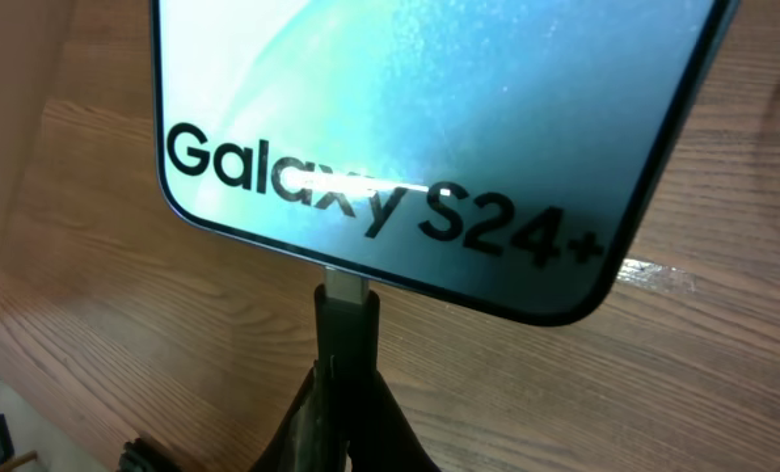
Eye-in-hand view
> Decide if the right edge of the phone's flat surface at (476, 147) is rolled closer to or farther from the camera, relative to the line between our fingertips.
closer
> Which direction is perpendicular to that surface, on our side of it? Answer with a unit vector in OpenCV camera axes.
x=-0.24, y=0.29, z=-0.92
